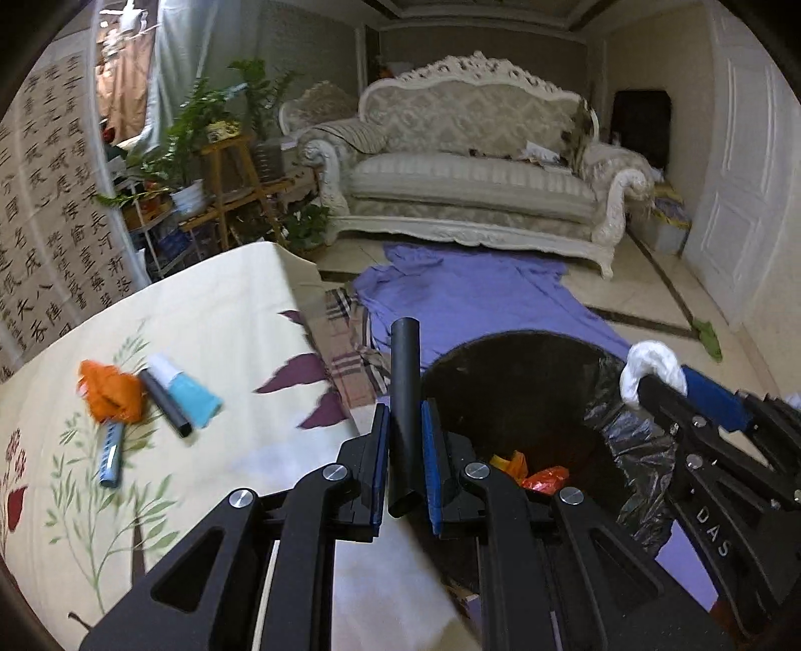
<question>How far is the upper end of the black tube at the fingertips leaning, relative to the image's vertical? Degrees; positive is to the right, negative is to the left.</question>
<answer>0</answer>
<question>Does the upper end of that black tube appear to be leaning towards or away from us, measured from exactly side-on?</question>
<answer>Away from us.</answer>
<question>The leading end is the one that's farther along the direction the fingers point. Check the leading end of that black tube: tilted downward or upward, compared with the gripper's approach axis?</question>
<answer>Upward.</answer>
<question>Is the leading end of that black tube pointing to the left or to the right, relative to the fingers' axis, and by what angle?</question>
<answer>0 degrees.</answer>
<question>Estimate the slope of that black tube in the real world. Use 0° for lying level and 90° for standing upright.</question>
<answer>4 degrees.</answer>
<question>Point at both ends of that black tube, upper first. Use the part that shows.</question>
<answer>(405, 317) and (405, 518)</answer>
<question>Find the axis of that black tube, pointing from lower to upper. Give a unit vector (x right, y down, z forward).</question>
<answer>[0.01, -0.73, 0.69]</answer>
